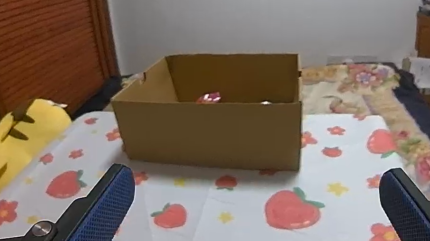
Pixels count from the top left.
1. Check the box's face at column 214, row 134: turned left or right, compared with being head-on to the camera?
Left.
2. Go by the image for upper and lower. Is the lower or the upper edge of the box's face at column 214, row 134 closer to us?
Upper.
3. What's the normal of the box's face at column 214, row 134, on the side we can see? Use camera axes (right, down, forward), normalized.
[-0.23, 0.54, -0.81]
